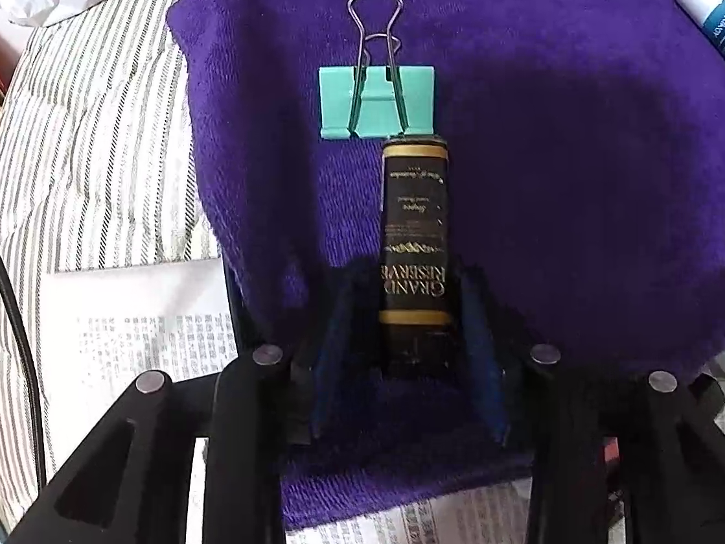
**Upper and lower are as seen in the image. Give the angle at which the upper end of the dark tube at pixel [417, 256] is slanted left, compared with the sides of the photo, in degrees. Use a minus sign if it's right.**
0

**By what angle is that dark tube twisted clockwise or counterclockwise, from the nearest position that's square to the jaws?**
0°

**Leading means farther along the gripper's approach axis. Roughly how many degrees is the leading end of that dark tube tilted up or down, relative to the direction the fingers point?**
up by 52°

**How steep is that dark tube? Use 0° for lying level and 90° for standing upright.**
1°

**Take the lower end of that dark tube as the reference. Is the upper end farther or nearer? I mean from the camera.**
farther

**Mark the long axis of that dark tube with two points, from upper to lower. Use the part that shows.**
[416, 136] and [418, 376]

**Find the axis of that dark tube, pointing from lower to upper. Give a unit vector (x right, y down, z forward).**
(0.03, -0.99, 0.16)

